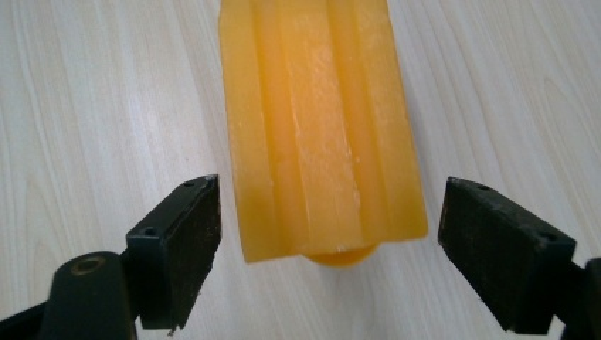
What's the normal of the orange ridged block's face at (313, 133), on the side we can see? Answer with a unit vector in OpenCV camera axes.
(0.02, -0.11, -0.99)
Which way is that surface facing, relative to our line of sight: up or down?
Up
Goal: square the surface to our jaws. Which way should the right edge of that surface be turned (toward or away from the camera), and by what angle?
Turn it 1° toward the camera
